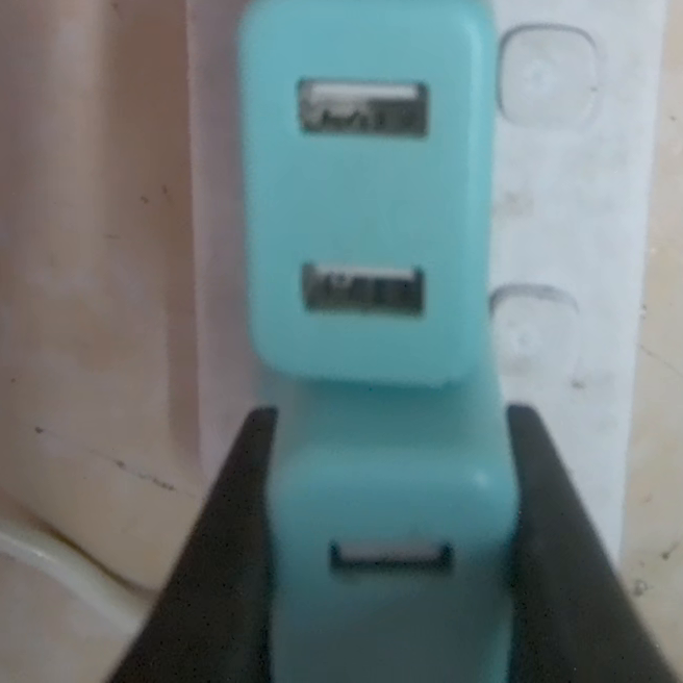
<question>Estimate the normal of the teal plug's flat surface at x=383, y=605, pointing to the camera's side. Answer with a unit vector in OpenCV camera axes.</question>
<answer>[-0.04, 0.51, -0.86]</answer>
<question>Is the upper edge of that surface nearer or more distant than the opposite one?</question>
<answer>Nearer</answer>
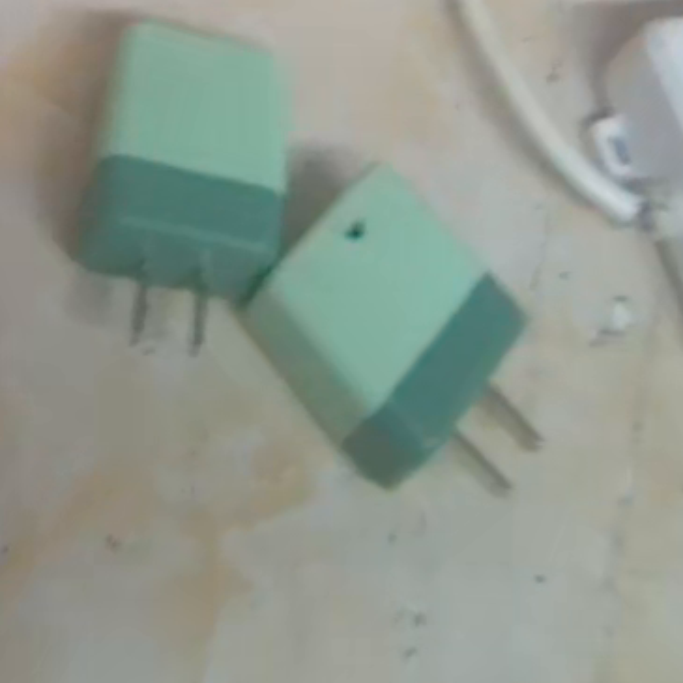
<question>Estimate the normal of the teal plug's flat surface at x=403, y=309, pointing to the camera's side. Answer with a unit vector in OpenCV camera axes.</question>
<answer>[0.30, -0.29, -0.91]</answer>
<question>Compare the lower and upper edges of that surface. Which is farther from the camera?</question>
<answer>The upper edge</answer>
